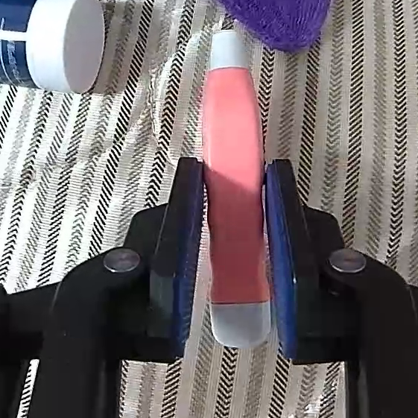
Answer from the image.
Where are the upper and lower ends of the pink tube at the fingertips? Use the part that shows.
(x=222, y=31) and (x=247, y=347)

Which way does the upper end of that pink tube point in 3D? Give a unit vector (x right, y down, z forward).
x=-0.06, y=-0.99, z=0.15

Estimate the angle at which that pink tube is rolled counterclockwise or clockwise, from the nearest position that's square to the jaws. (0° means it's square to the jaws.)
counterclockwise by 6 degrees

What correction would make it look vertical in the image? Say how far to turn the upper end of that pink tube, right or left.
turn it right by 4 degrees

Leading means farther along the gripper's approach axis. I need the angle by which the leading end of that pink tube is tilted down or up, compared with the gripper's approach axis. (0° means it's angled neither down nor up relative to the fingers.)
up by 48 degrees

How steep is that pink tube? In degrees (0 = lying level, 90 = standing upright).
1 degree

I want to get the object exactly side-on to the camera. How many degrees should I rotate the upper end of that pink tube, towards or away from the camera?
turn it towards the camera by 12 degrees

